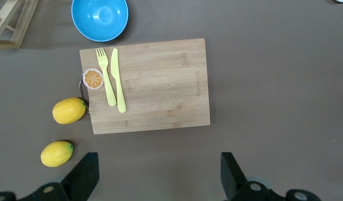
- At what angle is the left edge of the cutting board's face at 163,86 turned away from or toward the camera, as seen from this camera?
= away from the camera by 3 deg
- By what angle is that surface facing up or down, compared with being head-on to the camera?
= down by 12 deg
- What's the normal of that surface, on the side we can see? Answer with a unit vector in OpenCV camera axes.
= [-0.01, 0.27, -0.96]
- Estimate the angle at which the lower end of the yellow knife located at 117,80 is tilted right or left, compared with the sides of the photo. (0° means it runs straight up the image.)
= right by 10 deg
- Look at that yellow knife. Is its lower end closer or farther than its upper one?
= farther
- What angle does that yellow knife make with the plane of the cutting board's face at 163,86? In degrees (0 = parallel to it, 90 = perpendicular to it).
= 0 deg
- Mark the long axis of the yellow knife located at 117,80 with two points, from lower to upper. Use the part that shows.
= 123,112 and 111,48
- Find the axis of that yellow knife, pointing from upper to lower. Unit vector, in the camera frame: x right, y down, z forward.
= [0.14, 0.95, 0.27]
